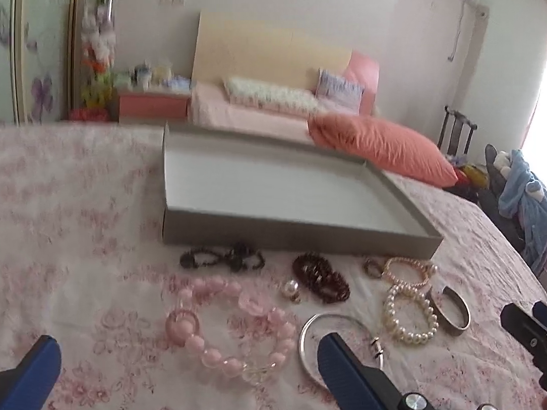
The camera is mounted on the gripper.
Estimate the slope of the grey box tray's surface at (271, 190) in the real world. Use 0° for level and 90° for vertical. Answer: 2°.
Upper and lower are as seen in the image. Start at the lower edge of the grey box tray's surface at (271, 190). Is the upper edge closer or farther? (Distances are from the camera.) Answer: Farther.
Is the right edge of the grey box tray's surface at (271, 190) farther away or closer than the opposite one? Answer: Farther away.
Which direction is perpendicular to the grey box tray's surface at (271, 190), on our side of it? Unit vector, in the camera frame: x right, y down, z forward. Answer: (0.29, -0.81, -0.51)
